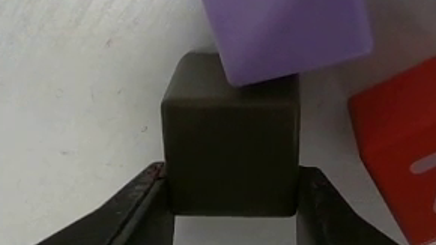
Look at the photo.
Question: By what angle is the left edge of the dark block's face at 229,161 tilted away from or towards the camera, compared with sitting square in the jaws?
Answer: Away by 2°

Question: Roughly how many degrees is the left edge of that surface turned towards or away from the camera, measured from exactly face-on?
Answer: Away by 6°

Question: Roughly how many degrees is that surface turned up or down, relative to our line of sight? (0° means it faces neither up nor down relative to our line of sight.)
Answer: Down by 31°

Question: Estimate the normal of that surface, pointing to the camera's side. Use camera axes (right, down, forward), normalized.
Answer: [-0.11, 0.45, -0.88]

